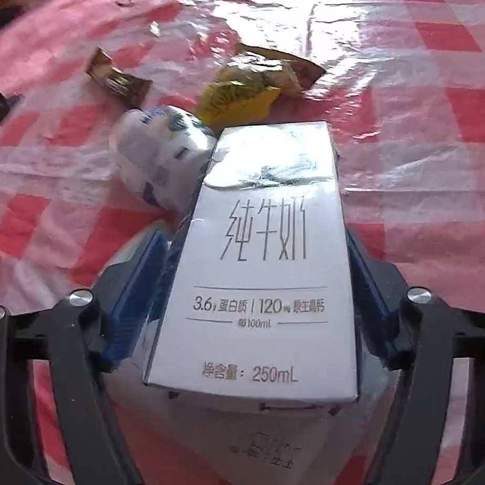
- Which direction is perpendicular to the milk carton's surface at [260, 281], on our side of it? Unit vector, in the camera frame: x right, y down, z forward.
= (-0.16, -0.61, -0.77)
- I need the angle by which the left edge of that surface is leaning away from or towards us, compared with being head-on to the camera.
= Away by 8 degrees
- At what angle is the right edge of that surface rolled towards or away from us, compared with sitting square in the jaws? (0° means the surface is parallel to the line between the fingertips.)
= Towards by 8 degrees
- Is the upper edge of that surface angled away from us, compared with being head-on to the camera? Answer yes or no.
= Yes
